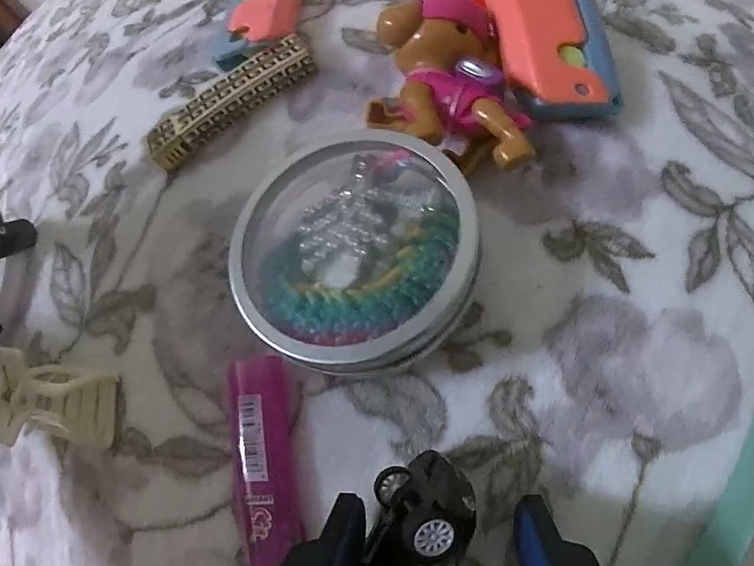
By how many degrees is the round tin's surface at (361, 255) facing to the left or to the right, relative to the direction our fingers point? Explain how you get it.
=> Normal (right, down, forward): [-0.25, -0.37, -0.89]
Fingers: [0.13, -0.03, 0.99]
Result: Left by 8 deg
